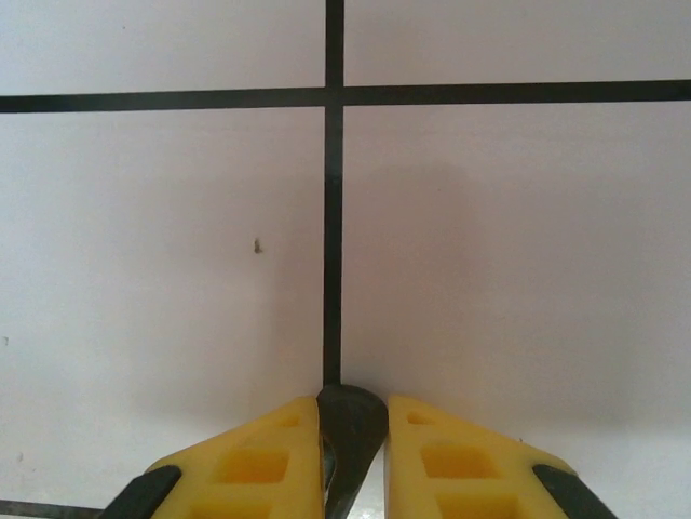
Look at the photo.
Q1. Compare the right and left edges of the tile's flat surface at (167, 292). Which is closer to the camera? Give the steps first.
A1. Normal (right, down, forward): [-0.11, 0.09, -0.99]
Result: right

